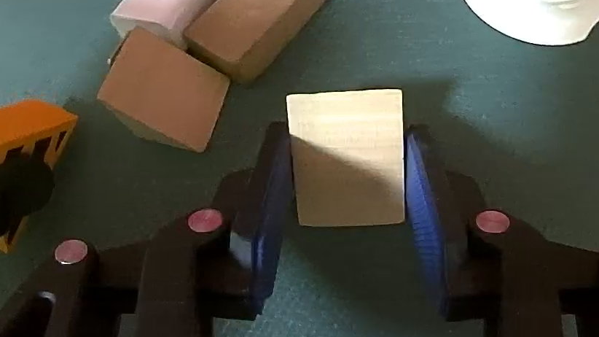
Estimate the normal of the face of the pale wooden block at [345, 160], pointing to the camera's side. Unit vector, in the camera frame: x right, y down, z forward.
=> (-0.15, 0.37, -0.92)
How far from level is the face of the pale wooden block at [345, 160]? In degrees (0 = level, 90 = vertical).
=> 43 degrees
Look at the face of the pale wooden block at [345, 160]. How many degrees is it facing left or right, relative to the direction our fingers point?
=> left by 3 degrees
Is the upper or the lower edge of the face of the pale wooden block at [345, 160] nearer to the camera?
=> the upper edge
